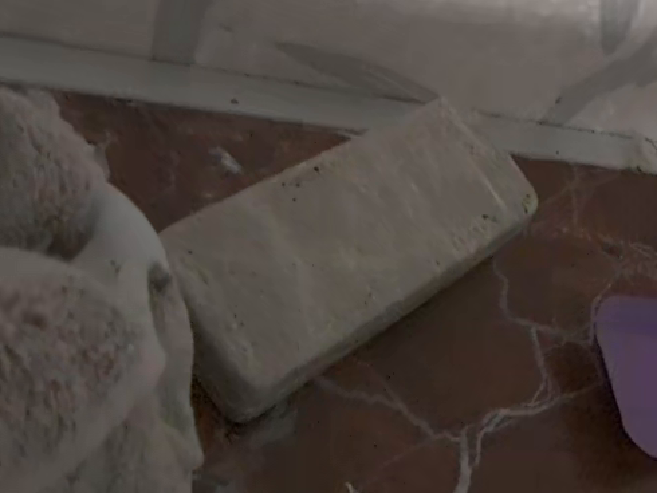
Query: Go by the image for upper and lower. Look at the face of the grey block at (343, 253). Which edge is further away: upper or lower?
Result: the upper edge
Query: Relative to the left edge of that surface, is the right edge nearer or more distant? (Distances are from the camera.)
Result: more distant
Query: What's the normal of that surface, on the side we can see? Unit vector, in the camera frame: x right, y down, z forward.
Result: x=0.30, y=-0.44, z=-0.85
